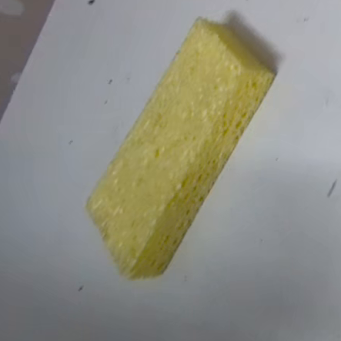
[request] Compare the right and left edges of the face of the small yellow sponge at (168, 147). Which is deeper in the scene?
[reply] left
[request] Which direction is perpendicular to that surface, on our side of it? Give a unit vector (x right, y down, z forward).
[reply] [-0.90, -0.16, -0.40]
